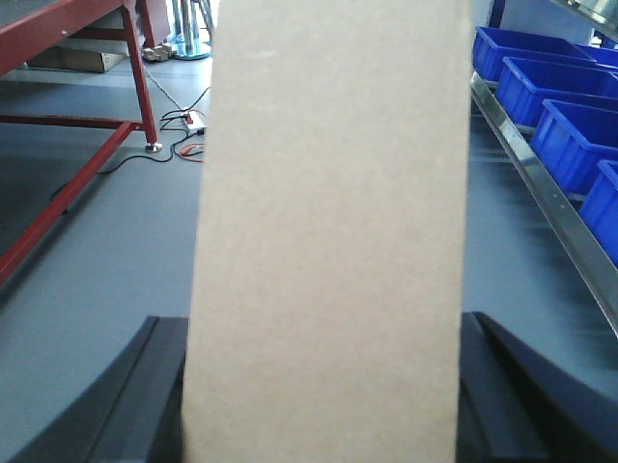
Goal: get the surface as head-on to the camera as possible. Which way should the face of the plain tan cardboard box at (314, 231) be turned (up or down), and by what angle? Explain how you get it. Normal (right, down, forward): [-0.01, -0.06, -1.00]
Result: turn it down by 3°
